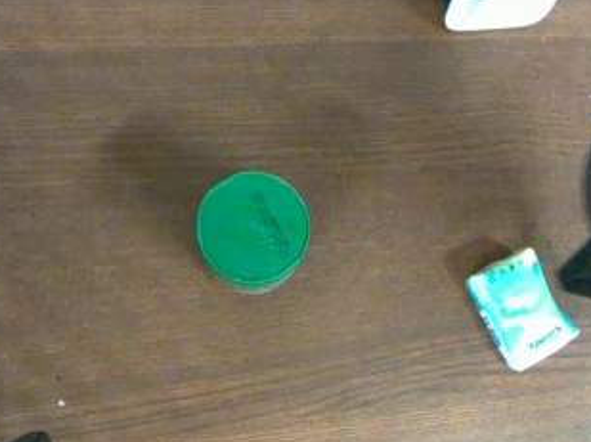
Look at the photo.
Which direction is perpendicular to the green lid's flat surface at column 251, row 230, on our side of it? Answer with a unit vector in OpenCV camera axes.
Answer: [0.10, -0.19, -0.98]
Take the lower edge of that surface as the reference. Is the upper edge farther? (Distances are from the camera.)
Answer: Yes
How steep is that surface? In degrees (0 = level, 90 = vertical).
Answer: 1°
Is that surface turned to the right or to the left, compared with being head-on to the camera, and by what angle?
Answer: 2° right
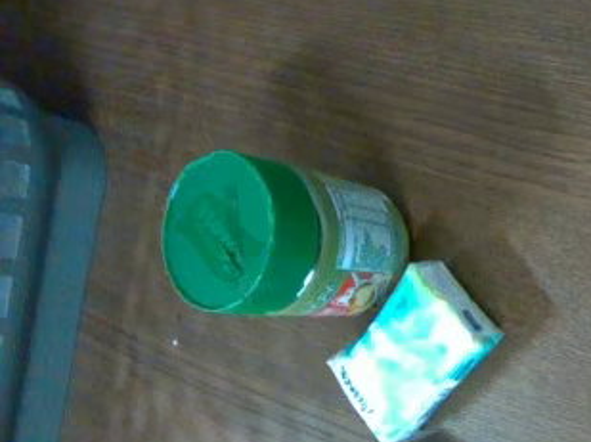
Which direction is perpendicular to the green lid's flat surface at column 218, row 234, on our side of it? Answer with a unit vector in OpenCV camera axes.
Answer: [-0.74, -0.12, -0.66]
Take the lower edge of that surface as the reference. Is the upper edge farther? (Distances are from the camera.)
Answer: Yes
